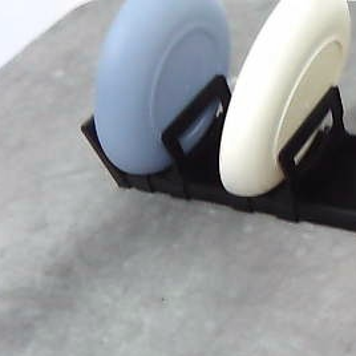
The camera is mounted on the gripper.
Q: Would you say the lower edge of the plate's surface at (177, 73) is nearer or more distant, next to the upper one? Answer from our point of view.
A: more distant
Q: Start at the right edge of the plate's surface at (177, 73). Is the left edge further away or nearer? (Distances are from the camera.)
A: nearer
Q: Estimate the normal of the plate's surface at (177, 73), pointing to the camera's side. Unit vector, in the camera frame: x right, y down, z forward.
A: [0.81, 0.40, -0.43]
